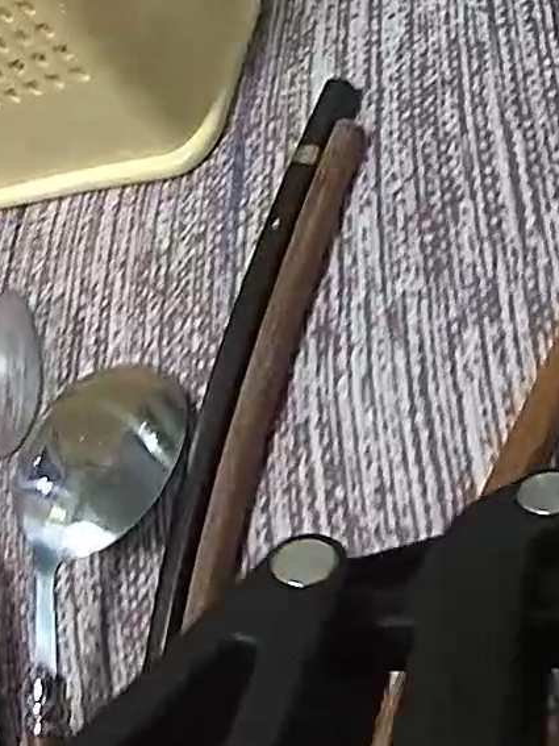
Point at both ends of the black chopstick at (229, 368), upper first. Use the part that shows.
(341, 79) and (158, 665)
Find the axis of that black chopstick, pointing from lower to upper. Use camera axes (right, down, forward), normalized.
[0.33, -0.93, 0.14]
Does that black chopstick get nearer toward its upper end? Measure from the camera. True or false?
false
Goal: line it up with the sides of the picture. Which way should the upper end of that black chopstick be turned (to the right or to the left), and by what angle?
turn it 17° left
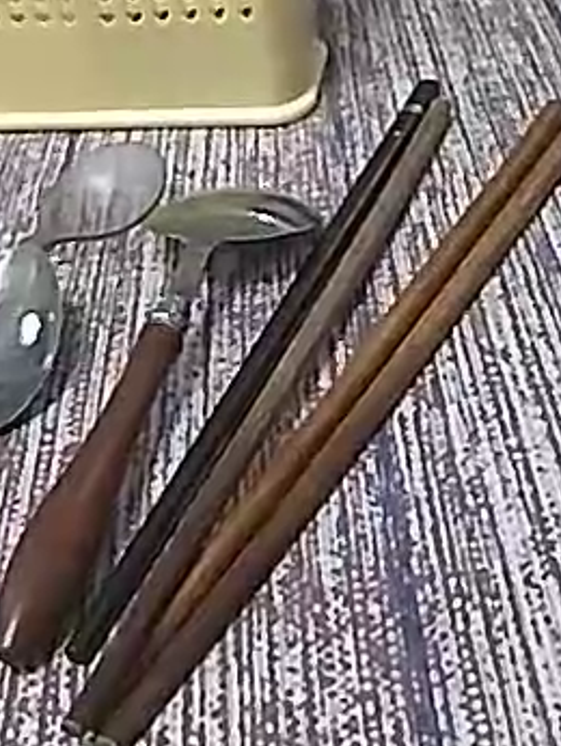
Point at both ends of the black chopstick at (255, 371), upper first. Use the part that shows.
(434, 77) and (76, 661)
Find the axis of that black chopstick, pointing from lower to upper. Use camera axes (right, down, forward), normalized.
[0.35, -0.60, 0.72]
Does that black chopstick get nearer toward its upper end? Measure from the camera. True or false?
false
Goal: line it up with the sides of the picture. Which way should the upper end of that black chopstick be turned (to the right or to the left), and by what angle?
turn it 32° left
